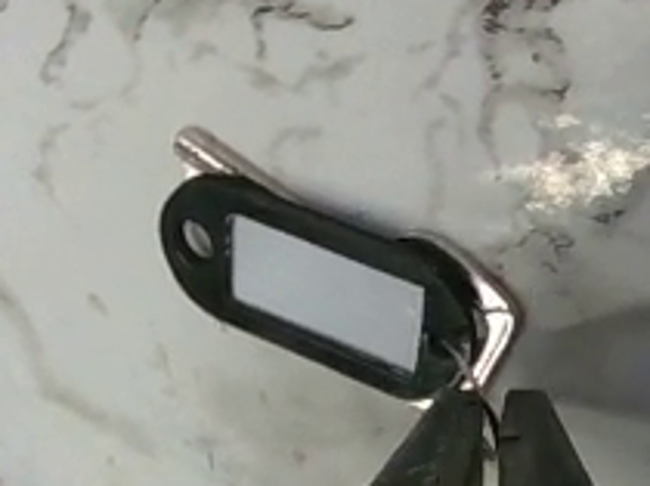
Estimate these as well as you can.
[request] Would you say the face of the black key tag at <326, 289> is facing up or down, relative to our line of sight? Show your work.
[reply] Normal (right, down, forward): (-0.58, 0.44, -0.69)
Result: down
